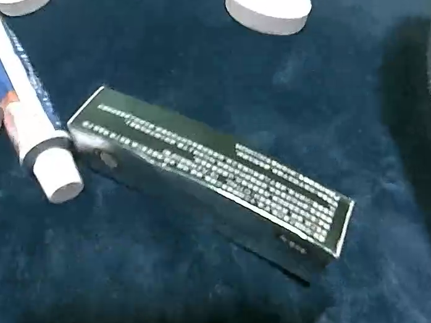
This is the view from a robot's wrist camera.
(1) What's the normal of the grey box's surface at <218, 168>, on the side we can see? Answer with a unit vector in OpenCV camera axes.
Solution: (0.10, -0.59, -0.80)
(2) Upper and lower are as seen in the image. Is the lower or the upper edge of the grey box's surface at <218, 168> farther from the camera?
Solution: the upper edge
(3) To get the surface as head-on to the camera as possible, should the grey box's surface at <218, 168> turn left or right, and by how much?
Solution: turn it left by 8°
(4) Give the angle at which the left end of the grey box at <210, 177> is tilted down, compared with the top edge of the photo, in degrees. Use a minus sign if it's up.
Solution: -28
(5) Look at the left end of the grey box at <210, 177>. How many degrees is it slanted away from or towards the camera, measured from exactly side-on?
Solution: away from the camera by 13°
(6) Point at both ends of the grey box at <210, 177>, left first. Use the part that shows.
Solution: <73, 112> and <340, 253>
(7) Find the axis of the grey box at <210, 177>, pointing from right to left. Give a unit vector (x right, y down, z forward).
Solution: (-0.88, -0.44, 0.19)
